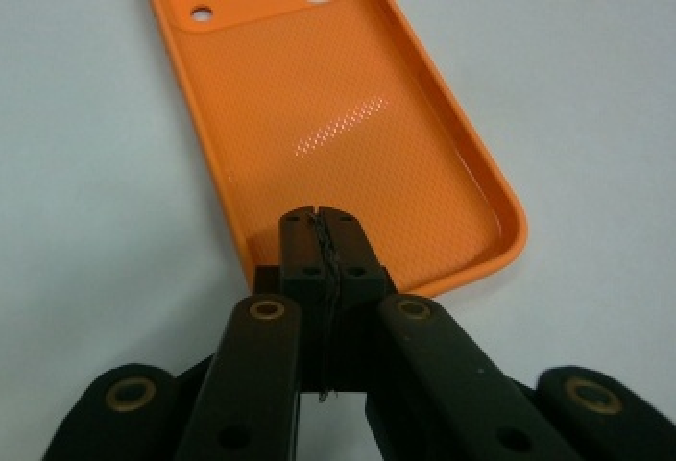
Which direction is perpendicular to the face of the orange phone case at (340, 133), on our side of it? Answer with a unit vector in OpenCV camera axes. (0.12, -0.36, -0.92)
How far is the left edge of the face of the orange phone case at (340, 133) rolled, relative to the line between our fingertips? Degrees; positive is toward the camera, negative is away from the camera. -1
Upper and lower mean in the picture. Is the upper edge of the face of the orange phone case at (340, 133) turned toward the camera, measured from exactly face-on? Nope
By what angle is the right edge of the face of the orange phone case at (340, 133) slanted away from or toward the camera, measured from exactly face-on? Away from the camera by 8°
